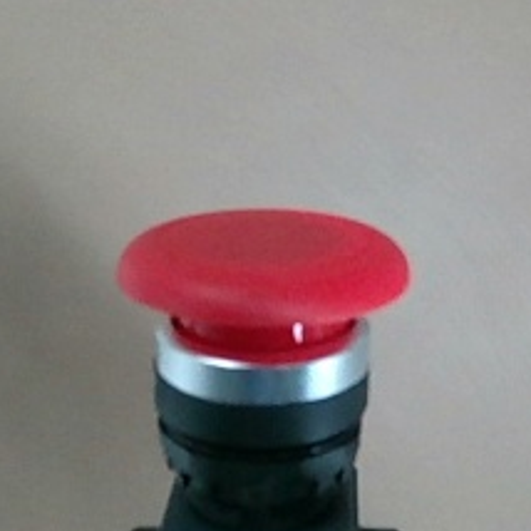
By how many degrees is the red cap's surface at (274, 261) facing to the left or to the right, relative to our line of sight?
left by 5°
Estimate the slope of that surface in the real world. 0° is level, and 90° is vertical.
72°
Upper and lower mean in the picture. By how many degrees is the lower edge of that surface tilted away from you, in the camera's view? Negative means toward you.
-70
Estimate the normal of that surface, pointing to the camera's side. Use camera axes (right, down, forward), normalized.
[-0.03, -0.94, -0.35]
